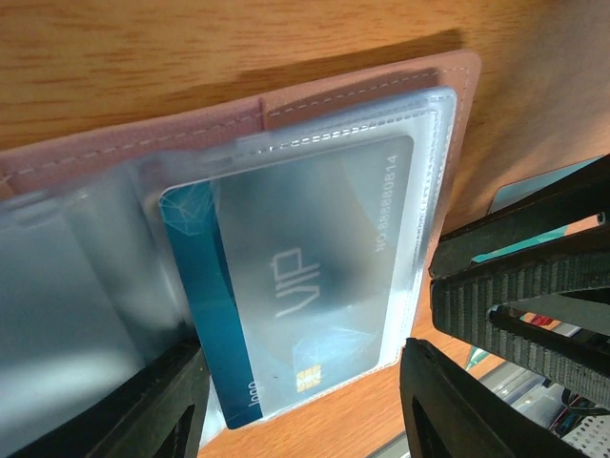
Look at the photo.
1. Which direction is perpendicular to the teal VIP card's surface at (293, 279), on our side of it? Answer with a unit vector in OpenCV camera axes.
[0.44, 0.51, -0.74]
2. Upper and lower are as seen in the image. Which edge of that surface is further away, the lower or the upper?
lower
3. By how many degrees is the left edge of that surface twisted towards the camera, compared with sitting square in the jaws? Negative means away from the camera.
27
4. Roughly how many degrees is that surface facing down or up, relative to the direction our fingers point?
8 degrees down
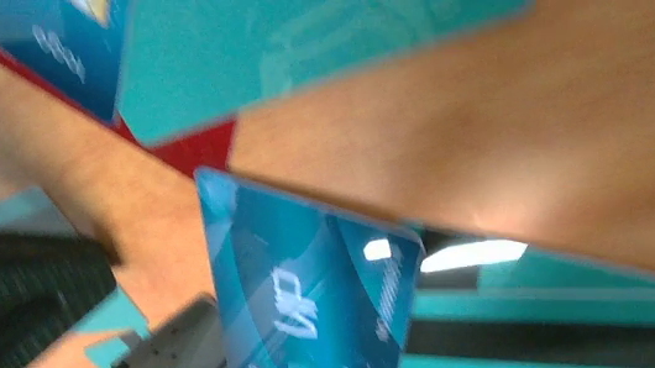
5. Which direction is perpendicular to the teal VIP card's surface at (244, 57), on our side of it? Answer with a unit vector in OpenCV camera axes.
[-0.40, 0.50, -0.77]
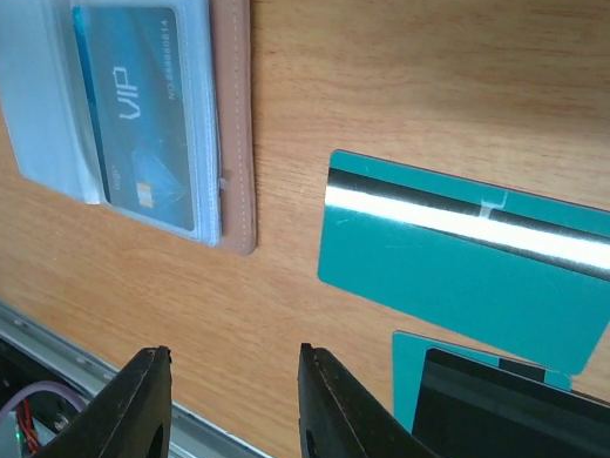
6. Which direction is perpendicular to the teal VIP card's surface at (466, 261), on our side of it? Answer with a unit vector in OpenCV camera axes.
[-0.44, 0.44, -0.78]
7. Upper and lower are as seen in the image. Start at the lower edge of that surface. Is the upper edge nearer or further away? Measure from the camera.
nearer
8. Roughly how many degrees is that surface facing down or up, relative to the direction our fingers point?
4 degrees down
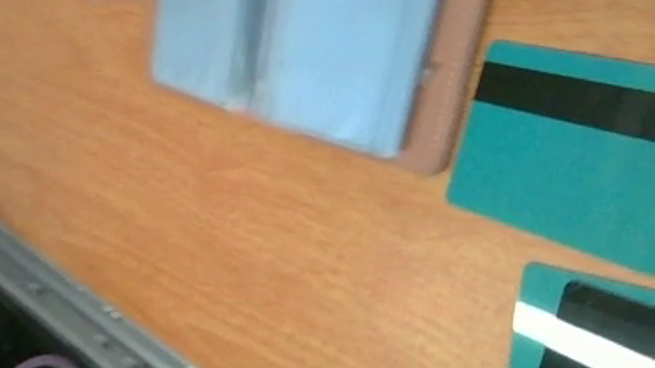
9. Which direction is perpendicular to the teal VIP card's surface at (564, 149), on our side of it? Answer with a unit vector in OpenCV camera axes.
[-0.60, 0.13, -0.79]
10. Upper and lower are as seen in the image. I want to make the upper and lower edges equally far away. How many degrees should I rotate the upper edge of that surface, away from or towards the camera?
turn it 6 degrees away from the camera
